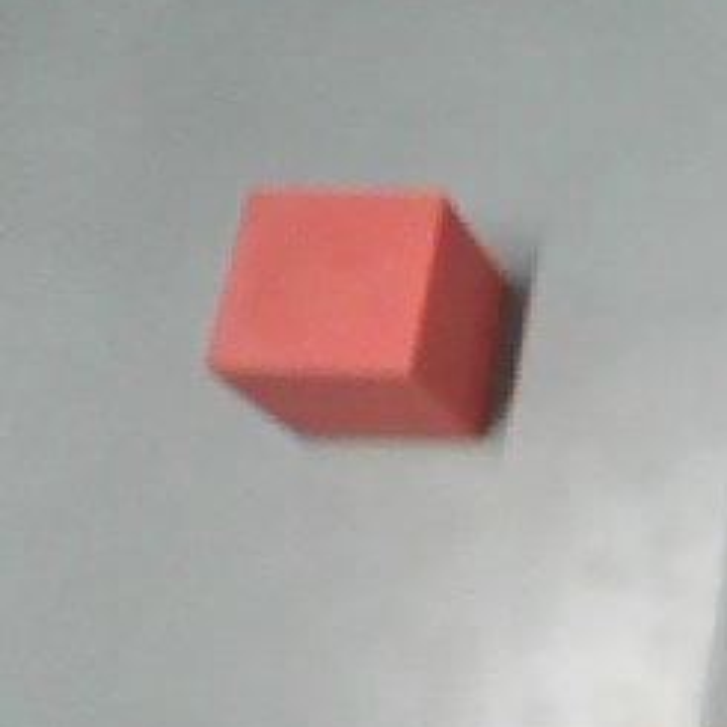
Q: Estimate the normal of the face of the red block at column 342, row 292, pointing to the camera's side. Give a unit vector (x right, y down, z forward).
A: [-0.35, -0.37, -0.86]
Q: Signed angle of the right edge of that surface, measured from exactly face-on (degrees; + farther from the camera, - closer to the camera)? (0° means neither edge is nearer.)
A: -23
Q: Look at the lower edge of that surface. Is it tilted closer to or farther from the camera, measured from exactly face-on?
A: closer to the camera
